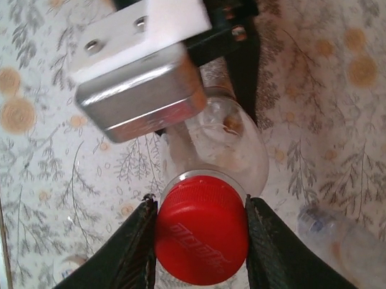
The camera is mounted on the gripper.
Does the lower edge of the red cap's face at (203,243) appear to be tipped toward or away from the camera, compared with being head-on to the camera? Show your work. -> Normal (right, down, forward): x=-0.11, y=0.31, z=-0.94
Result: Away from the camera.
